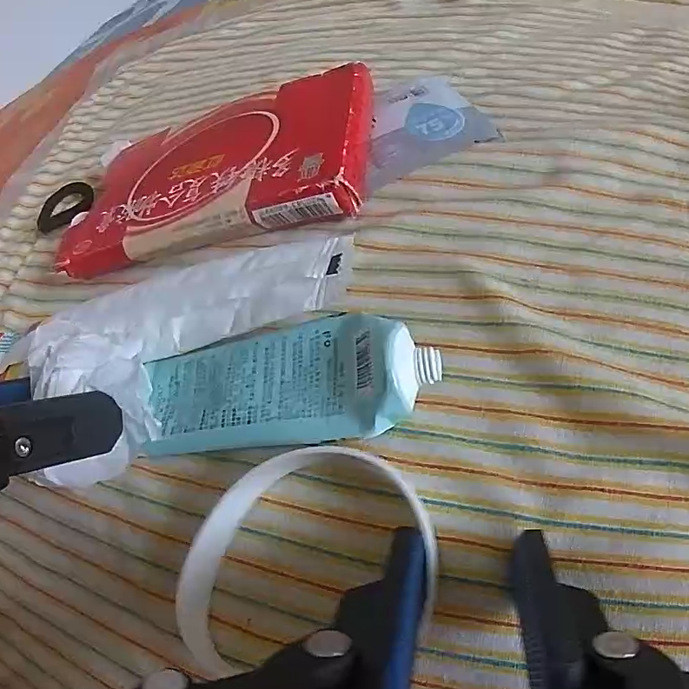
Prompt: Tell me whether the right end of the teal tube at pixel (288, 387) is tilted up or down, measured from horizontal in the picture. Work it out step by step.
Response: Ends: right (440, 362); left (137, 415)
Result: Up

